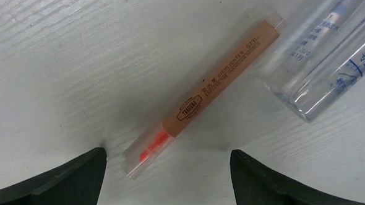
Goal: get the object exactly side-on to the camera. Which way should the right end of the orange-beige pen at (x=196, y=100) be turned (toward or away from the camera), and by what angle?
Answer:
turn it 12 degrees away from the camera
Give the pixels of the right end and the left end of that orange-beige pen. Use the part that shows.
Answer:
(x=277, y=19) and (x=123, y=172)
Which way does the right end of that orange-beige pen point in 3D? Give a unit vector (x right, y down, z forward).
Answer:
x=0.68, y=-0.69, z=-0.22
